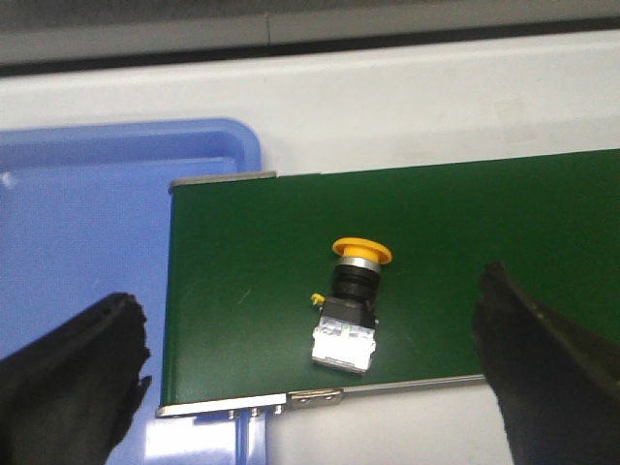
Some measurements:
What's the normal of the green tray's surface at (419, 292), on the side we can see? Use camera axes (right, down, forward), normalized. x=0.00, y=-0.36, z=-0.93
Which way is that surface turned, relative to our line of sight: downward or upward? Upward
